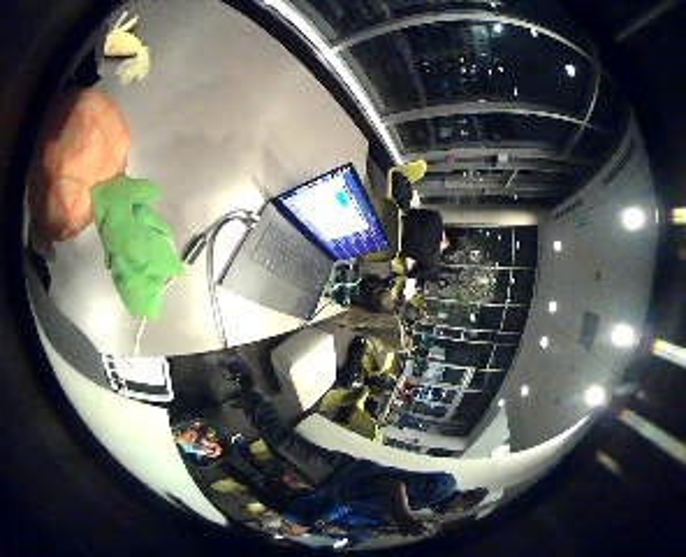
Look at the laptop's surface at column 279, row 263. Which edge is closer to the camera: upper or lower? upper
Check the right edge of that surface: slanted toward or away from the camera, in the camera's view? away
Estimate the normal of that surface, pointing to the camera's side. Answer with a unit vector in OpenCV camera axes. x=0.84, y=0.18, z=-0.51
